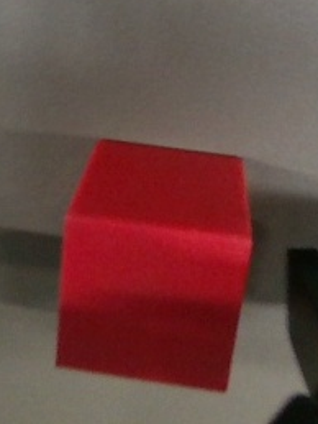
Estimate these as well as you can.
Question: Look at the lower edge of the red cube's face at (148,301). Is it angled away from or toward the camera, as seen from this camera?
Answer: Away from the camera

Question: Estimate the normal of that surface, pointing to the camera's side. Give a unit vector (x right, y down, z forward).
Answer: x=-0.10, y=0.48, z=-0.87

